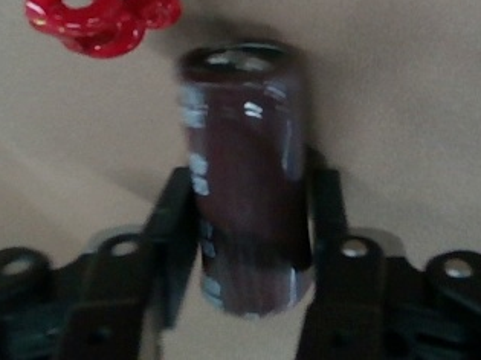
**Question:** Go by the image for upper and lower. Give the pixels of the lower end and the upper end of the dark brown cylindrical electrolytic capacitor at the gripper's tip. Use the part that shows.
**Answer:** <260, 315> and <237, 42>

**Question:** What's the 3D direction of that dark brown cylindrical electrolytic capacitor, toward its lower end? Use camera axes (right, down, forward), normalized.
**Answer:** x=0.09, y=0.88, z=0.46

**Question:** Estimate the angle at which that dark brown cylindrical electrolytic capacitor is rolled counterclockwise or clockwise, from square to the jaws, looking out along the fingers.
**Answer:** 2° counterclockwise

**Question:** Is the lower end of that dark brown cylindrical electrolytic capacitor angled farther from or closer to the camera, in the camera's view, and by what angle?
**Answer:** 28° farther from the camera

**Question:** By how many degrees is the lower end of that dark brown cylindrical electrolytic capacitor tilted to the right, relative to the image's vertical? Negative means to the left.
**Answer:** 5

